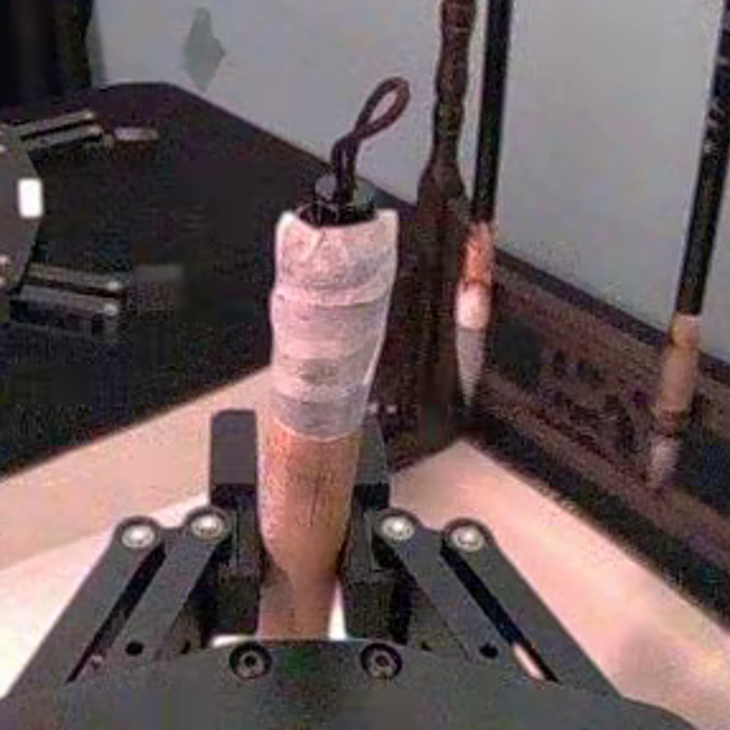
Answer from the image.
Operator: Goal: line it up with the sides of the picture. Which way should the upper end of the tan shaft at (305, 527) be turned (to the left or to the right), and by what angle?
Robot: turn it left by 7°
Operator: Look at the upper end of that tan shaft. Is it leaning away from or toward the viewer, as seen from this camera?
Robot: toward
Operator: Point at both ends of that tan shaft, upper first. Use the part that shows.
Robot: (318, 420) and (291, 642)
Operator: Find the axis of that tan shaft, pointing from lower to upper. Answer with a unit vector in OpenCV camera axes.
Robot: [0.12, -0.74, -0.66]
